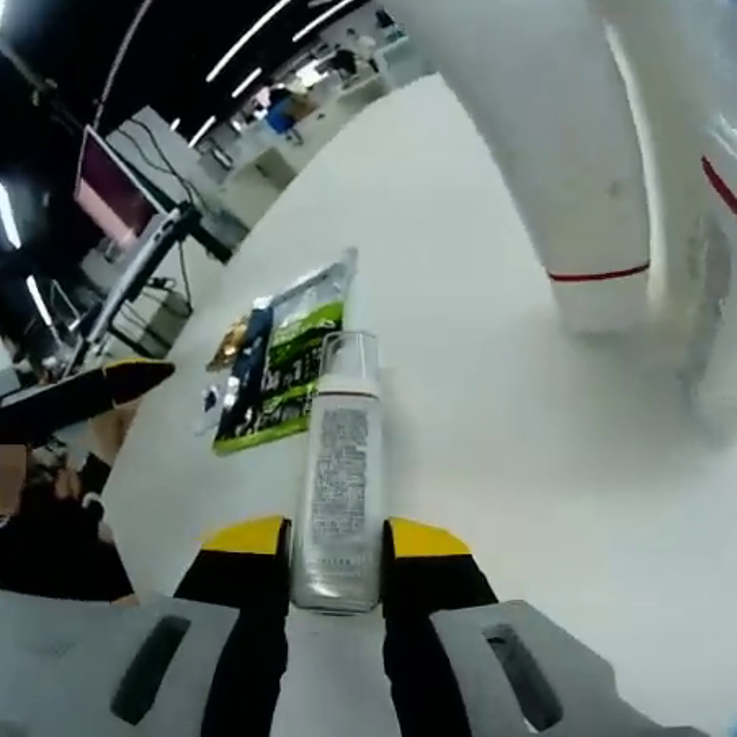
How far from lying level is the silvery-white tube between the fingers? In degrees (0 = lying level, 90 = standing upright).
5 degrees
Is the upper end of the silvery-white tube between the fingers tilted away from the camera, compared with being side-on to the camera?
yep
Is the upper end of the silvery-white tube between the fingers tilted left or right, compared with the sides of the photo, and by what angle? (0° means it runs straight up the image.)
right by 3 degrees
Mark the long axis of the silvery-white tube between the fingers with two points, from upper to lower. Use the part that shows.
(349, 332) and (334, 612)
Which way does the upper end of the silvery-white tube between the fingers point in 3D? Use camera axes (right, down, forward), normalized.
(-0.01, -0.71, 0.71)
